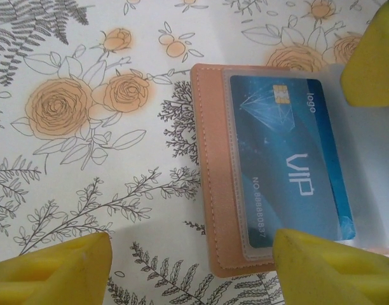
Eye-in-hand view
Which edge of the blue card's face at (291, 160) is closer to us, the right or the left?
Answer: left
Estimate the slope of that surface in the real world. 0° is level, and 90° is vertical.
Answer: 7 degrees
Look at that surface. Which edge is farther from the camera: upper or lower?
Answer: upper
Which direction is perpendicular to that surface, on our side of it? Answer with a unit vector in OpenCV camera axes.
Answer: (0.14, -0.24, -0.96)
